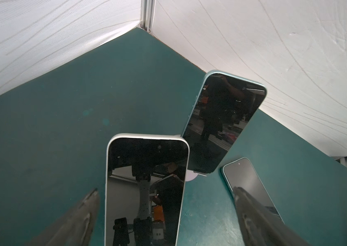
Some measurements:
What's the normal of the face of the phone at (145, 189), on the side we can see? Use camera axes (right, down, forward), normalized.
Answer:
x=0.20, y=0.24, z=-0.95
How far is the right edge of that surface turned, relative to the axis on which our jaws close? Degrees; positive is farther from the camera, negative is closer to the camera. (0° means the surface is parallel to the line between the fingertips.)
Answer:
9
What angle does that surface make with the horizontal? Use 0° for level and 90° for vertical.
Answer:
42 degrees
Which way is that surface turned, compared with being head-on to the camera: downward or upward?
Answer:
Down
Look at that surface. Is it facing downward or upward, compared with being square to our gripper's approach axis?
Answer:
Up
